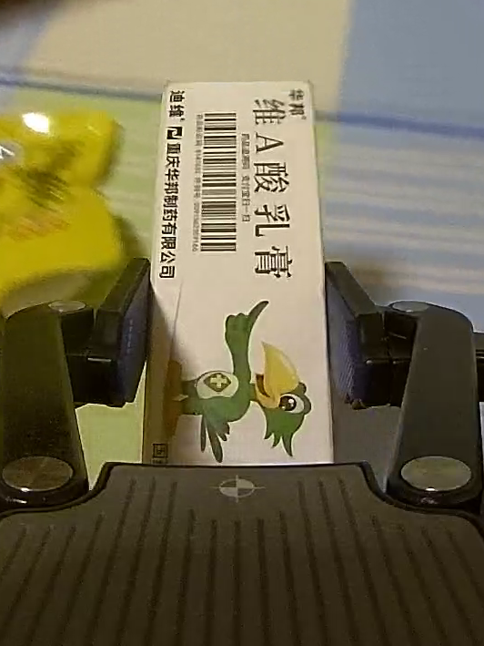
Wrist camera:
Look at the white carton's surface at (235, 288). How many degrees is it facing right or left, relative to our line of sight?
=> left by 2°
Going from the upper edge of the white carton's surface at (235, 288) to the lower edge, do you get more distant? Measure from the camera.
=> no
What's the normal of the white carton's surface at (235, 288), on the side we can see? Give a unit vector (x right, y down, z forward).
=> (-0.03, -0.32, -0.95)
